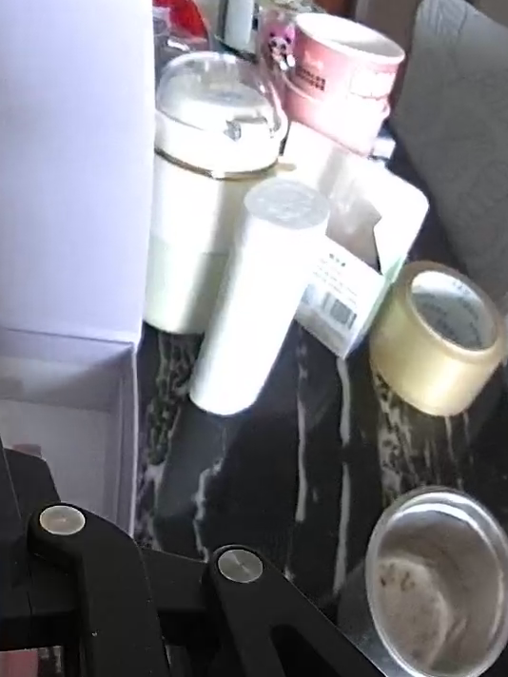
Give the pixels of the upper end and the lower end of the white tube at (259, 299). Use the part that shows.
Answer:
(297, 180) and (212, 414)
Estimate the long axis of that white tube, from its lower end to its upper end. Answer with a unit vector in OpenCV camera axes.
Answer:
[0.29, -0.71, -0.64]
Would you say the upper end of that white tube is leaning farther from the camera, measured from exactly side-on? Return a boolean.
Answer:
false
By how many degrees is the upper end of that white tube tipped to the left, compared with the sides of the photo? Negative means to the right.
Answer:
-20
